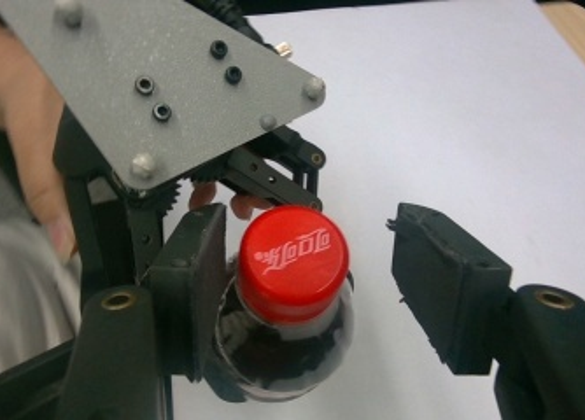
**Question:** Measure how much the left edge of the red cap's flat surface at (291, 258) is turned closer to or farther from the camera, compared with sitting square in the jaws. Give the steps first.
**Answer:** Normal (right, down, forward): (0.09, -0.38, -0.92)
Line between the fingertips: (1.00, 0.01, 0.05)
Result: 3° closer

